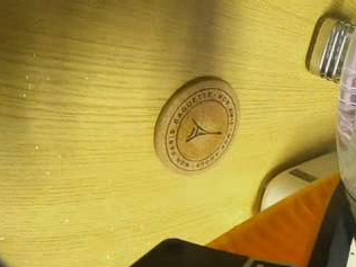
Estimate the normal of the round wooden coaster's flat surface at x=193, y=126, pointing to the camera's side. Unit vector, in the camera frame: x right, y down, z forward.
(0.65, 0.34, -0.68)

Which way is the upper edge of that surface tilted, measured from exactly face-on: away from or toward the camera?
Toward the camera

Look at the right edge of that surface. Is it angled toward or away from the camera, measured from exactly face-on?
Away from the camera

